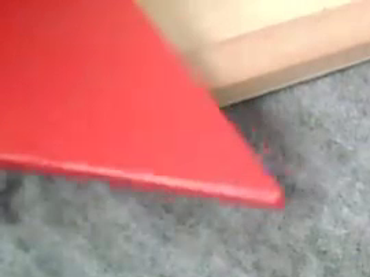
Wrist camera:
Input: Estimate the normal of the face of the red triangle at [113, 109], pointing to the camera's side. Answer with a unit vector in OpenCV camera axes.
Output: x=-0.13, y=-0.52, z=-0.84
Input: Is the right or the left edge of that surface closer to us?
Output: right
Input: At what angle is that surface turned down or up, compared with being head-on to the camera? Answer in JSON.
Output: {"direction": "up", "degrees": 34}
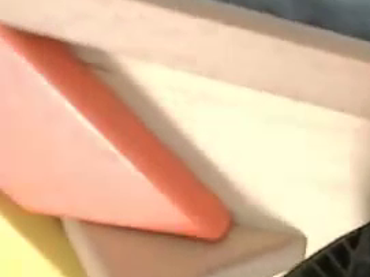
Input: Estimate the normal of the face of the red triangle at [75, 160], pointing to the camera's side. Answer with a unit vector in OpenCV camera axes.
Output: x=-0.30, y=0.49, z=-0.82
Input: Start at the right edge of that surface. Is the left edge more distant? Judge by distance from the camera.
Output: yes
